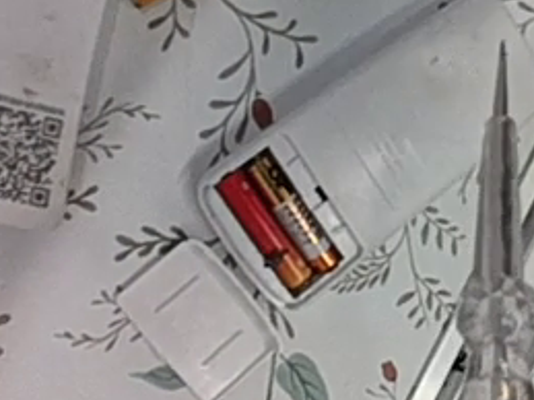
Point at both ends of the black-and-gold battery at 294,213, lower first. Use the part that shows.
334,269 and 255,157
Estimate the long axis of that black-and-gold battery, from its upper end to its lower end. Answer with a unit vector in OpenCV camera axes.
x=0.56, y=0.80, z=0.20
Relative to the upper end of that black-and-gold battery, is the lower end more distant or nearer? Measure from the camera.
more distant
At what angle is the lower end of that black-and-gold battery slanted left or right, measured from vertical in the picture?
right by 35°
